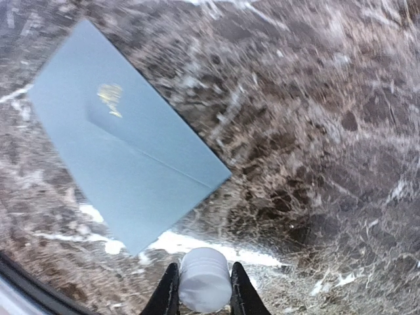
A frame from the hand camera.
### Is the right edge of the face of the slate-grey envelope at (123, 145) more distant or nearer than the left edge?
nearer

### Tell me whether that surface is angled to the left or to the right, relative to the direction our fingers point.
left

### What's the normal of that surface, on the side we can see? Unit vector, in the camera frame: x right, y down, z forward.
x=-0.12, y=-0.02, z=-0.99

